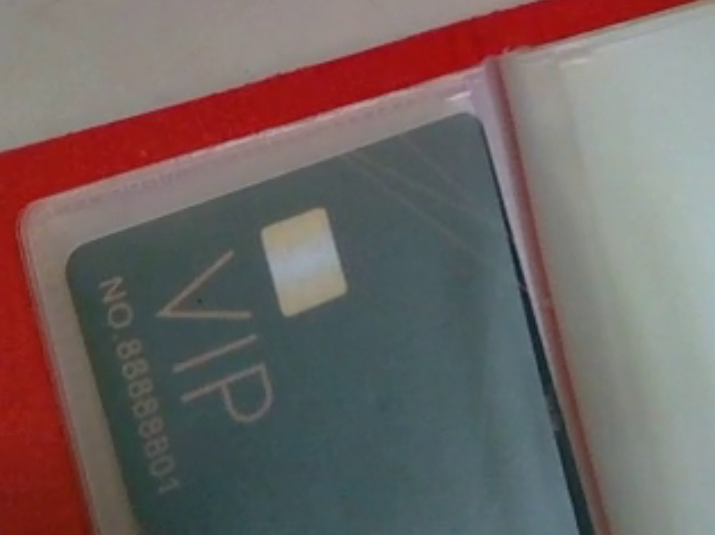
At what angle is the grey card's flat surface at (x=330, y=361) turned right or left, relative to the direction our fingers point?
Right by 21°
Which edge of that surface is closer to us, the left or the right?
Left
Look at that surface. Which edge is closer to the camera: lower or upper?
Upper
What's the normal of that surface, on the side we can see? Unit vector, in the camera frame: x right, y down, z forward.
x=0.33, y=0.15, z=-0.93
